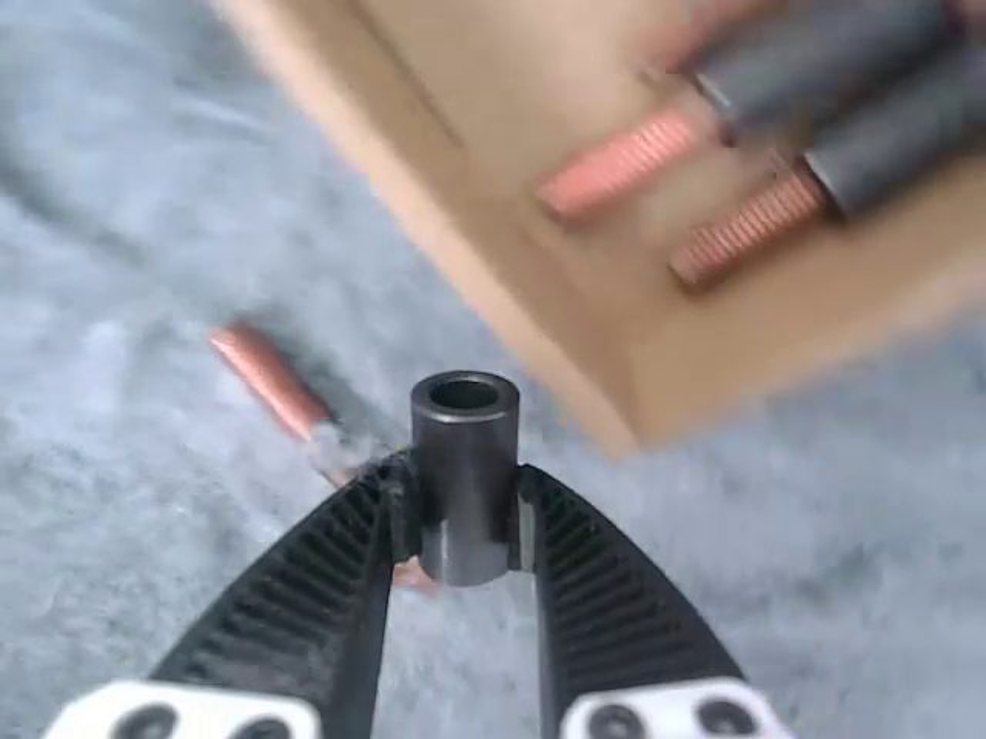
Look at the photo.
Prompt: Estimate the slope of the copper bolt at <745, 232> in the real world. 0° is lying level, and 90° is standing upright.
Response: 10 degrees

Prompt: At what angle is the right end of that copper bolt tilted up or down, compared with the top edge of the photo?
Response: 34 degrees up

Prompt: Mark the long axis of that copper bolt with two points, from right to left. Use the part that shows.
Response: <818, 183> and <677, 278>

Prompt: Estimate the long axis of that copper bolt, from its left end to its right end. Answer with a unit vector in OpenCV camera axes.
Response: x=0.73, y=-0.52, z=-0.44

